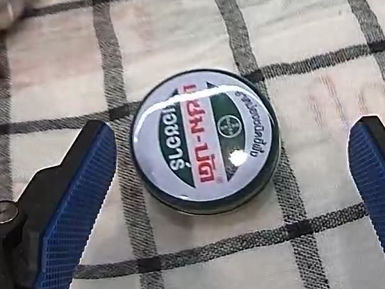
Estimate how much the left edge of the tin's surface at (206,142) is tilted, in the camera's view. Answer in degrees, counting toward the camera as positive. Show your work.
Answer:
Normal (right, down, forward): x=-0.14, y=-0.31, z=-0.94
Result: -7
